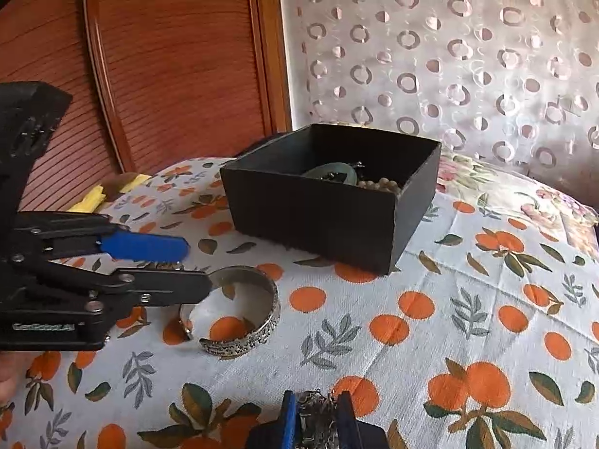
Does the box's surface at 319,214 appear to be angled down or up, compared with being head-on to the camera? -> Down.
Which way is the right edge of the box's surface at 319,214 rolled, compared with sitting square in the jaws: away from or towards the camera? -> Towards.
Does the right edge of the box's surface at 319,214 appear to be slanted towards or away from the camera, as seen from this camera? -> Towards.
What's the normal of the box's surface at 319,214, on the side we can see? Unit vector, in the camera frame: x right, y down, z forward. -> [-0.54, 0.50, -0.67]
